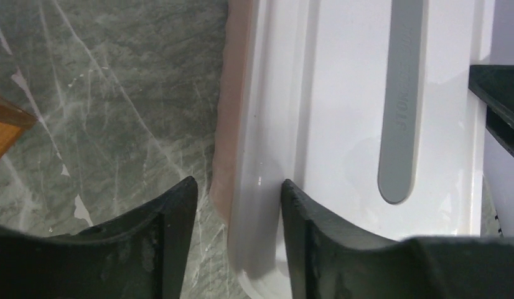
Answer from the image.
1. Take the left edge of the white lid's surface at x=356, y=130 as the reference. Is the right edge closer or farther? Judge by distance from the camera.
Farther
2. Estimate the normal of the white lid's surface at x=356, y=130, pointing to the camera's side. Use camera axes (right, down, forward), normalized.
[0.40, 0.01, -0.92]
